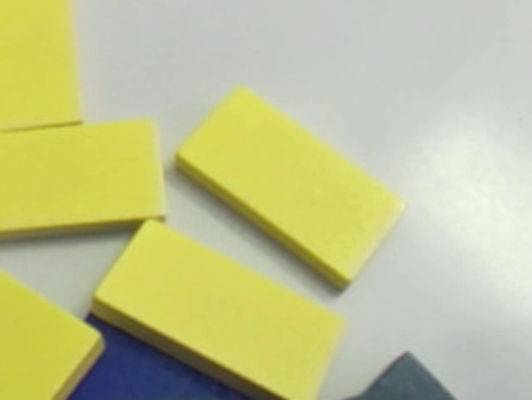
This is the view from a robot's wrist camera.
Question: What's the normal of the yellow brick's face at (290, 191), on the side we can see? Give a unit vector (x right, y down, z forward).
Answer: [0.14, -0.38, -0.92]

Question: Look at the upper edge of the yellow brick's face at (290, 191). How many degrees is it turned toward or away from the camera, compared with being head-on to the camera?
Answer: 23 deg away from the camera.

